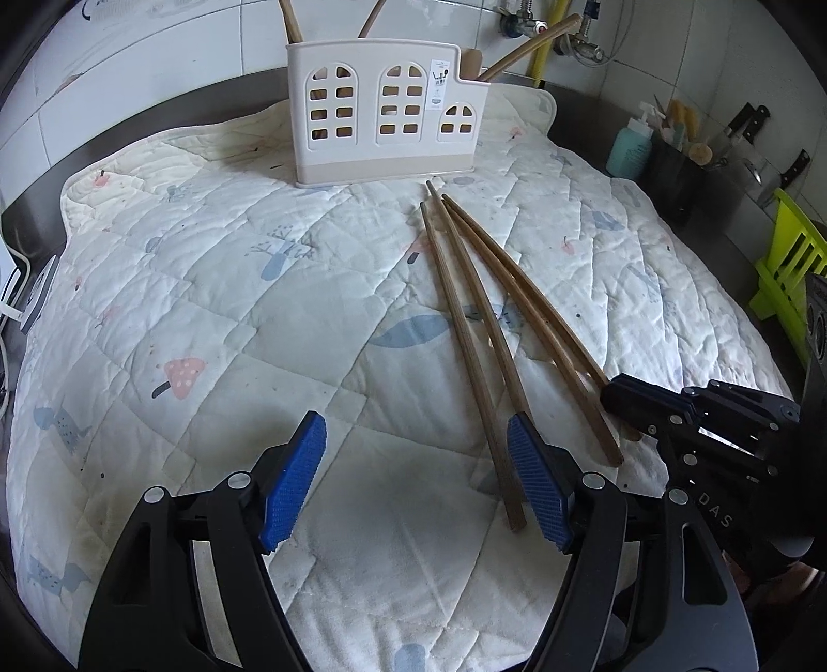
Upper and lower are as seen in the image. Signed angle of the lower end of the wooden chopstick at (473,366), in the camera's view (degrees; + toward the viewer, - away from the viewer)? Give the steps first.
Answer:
Ends: lower (517,530); upper (419,203)
Axis, upper to lower (right, down, forward): [0.16, 0.81, -0.57]
Result: 36
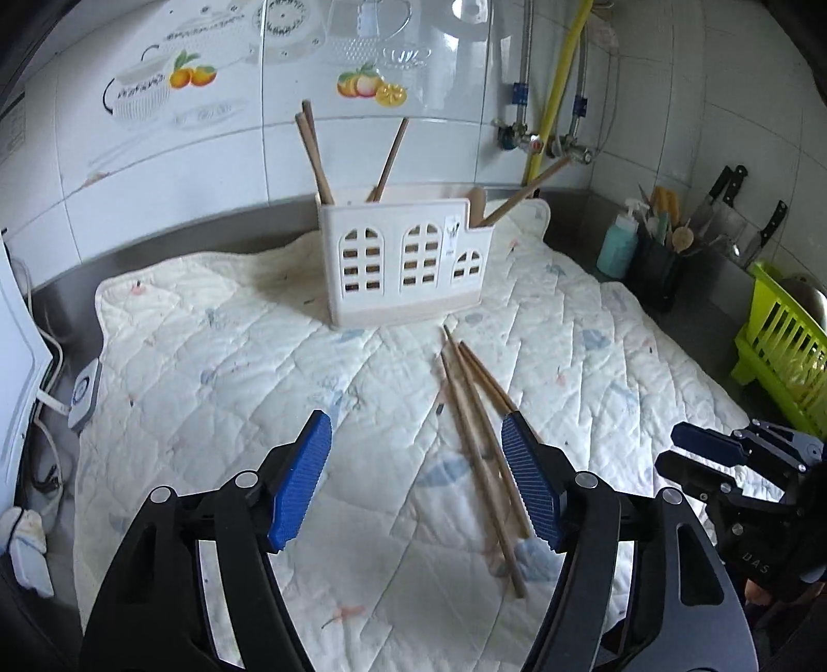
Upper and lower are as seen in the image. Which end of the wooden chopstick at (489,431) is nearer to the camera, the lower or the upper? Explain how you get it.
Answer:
Ends: upper (445,324); lower (530,537)
Axis, lower to upper (right, down, forward): [-0.19, -0.65, 0.74]
Result: the lower end
